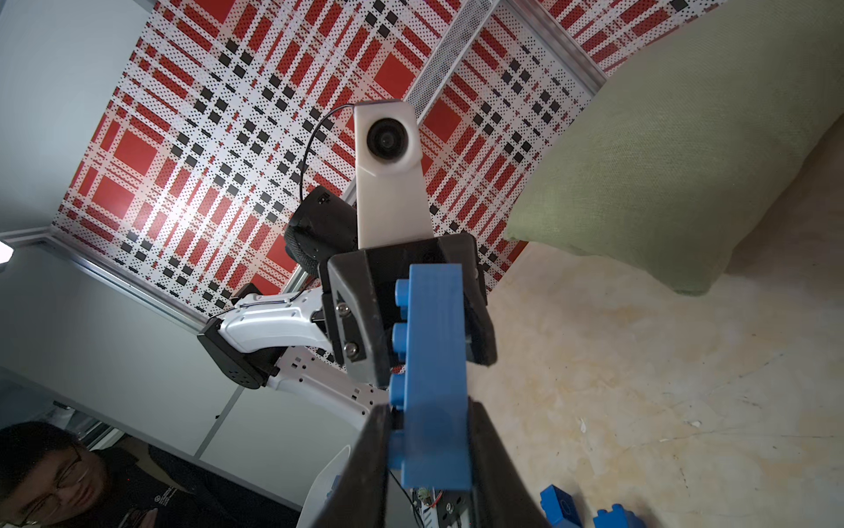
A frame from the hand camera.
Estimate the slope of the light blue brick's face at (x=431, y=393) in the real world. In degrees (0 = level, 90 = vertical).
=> 63 deg
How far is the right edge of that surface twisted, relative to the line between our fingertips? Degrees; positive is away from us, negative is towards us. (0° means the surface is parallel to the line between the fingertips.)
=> 0
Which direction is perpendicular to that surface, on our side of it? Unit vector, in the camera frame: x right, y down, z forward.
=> (-0.01, -0.45, -0.90)
